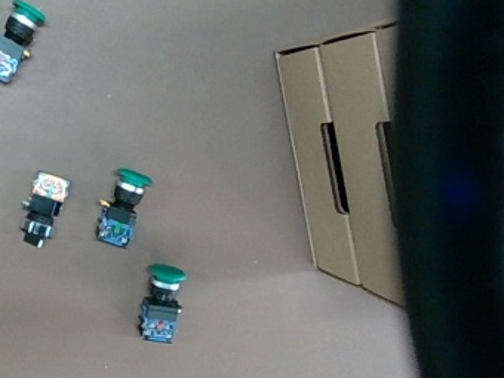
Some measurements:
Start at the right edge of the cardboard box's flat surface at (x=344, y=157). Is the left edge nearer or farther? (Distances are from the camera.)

farther

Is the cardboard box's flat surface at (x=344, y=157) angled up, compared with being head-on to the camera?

no

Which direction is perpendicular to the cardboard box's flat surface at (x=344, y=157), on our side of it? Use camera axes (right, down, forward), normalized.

[-0.90, 0.23, -0.36]

